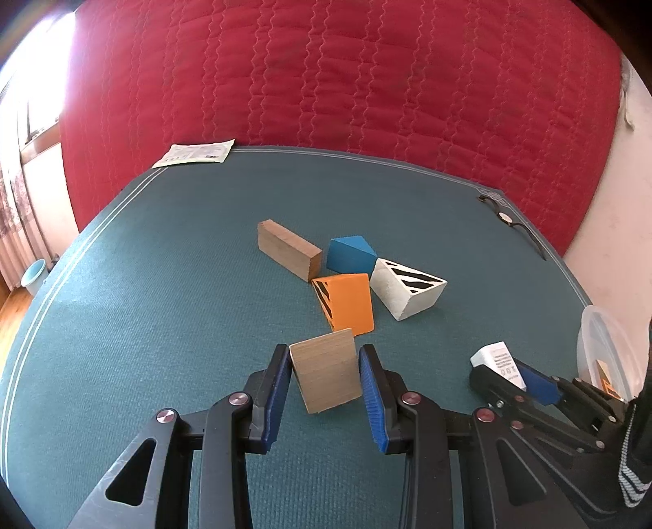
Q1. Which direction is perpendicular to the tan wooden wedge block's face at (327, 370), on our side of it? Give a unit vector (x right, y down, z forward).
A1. (0.26, 0.05, -0.96)

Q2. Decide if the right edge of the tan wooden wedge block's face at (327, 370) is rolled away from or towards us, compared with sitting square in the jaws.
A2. Away from us.

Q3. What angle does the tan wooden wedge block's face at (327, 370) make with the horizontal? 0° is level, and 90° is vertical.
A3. 50°.

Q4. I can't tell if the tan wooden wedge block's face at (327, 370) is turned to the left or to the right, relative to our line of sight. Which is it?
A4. To the right.

